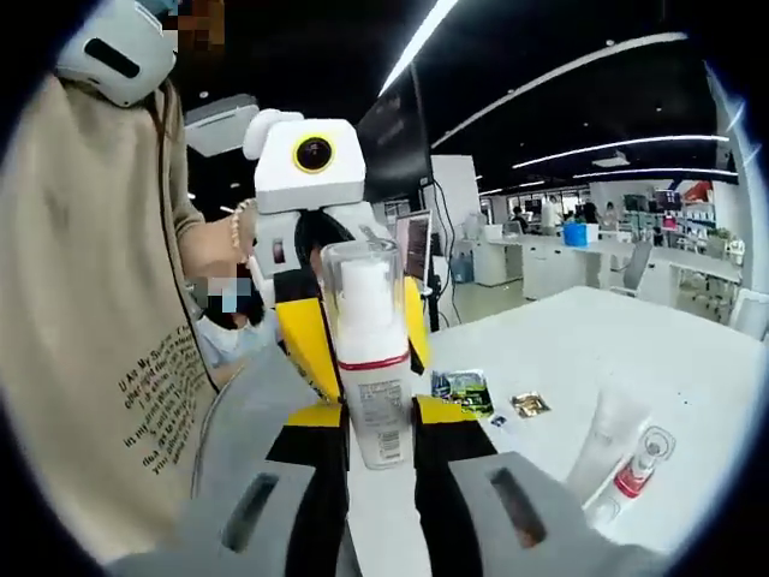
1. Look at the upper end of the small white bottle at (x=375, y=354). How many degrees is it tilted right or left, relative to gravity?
right by 2 deg
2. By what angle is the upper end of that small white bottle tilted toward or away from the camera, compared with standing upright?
toward by 2 deg
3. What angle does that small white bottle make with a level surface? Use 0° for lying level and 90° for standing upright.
87 deg
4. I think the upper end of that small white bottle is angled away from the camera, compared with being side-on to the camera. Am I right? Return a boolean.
false
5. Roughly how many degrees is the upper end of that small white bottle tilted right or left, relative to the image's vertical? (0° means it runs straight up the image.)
left by 7 deg
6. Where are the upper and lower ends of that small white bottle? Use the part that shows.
(x=362, y=240) and (x=389, y=467)
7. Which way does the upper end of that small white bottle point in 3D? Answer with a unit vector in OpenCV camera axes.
x=-0.09, y=-0.96, z=-0.26
